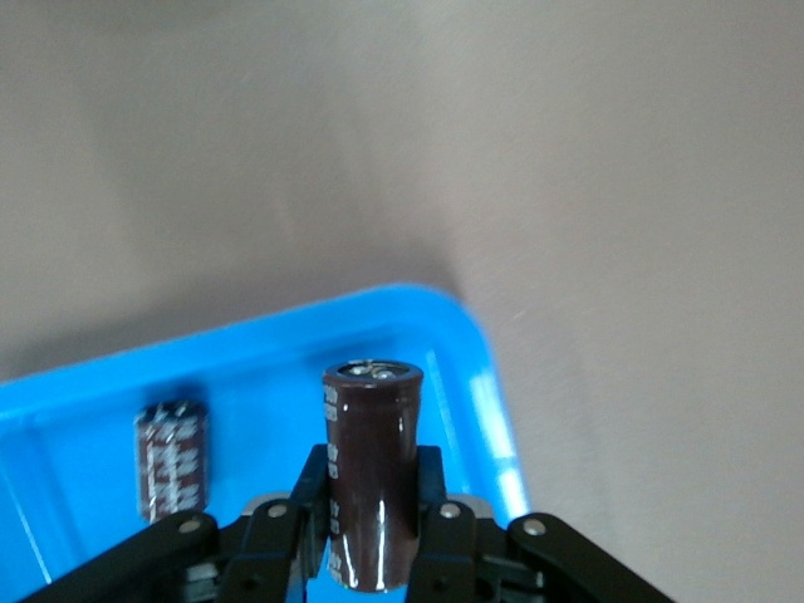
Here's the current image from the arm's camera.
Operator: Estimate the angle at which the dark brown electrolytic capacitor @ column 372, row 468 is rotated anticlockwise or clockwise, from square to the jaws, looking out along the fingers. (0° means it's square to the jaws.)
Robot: 1° clockwise
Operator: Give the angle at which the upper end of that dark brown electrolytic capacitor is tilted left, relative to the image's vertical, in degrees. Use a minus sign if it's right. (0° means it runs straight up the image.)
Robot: 0
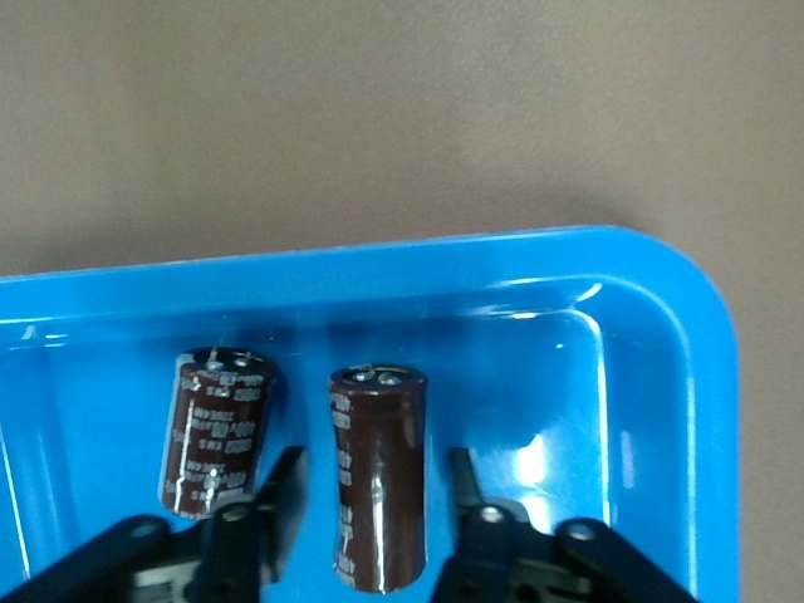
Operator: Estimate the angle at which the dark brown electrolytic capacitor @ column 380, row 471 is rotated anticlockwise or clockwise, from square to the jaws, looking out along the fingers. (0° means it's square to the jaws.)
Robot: 0°
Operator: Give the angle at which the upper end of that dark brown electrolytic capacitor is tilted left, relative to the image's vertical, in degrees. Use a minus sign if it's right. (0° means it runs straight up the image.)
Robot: 2
